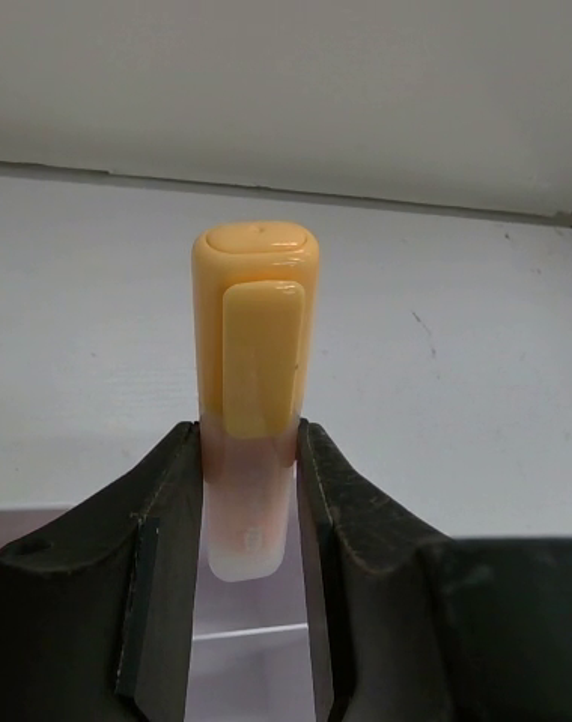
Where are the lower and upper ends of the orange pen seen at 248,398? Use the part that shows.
242,580 and 254,221
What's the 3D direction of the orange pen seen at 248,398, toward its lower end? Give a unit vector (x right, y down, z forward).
[-0.07, 0.73, 0.68]
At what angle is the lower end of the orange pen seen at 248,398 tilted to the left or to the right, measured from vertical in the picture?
2 deg to the left.
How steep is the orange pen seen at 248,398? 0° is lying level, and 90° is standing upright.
68 deg.
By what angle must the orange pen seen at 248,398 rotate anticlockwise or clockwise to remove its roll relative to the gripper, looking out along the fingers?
Turn it 4 deg anticlockwise.
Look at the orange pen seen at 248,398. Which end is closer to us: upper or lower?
The upper end.
